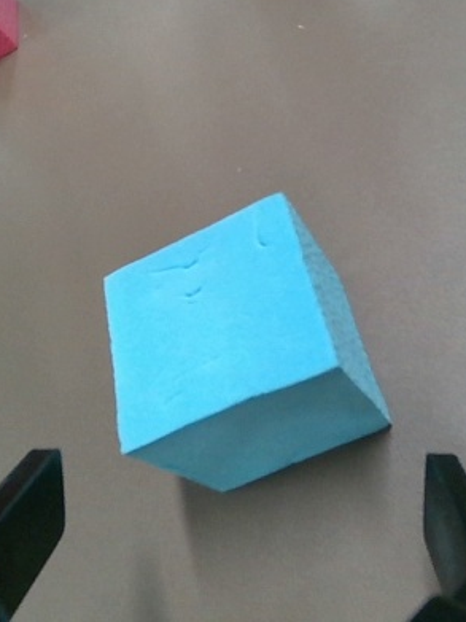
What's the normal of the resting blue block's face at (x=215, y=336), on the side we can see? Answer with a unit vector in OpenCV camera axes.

[-0.42, -0.38, -0.82]

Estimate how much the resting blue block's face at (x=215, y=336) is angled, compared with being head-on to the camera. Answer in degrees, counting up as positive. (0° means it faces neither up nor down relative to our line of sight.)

23

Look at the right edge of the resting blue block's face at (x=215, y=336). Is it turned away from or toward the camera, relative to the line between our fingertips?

toward

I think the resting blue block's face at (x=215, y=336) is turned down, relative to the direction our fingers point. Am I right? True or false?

false

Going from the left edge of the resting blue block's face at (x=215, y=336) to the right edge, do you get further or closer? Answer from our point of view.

closer

